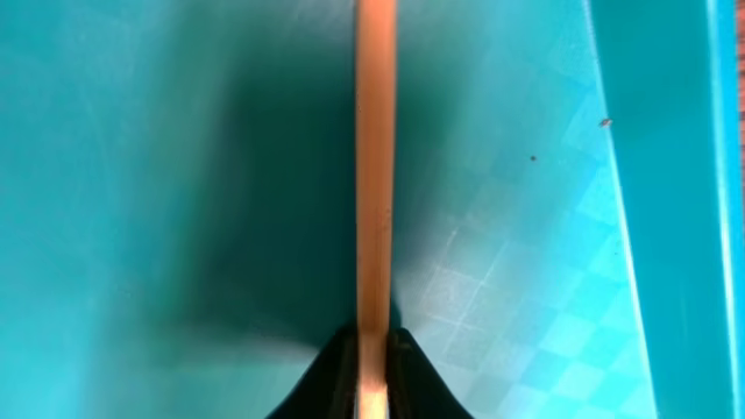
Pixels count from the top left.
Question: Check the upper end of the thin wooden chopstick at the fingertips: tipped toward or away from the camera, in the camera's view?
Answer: Toward

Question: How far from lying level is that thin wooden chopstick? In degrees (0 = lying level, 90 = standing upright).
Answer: 3 degrees

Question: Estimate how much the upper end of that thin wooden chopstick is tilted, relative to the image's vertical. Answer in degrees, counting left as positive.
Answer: -1

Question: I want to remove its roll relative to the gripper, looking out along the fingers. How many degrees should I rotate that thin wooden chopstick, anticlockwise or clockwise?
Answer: 0 degrees

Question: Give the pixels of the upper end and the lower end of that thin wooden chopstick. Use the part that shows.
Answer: (377, 0) and (370, 418)

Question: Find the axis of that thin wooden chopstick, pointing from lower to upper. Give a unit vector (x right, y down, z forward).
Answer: (0.01, -0.97, -0.26)

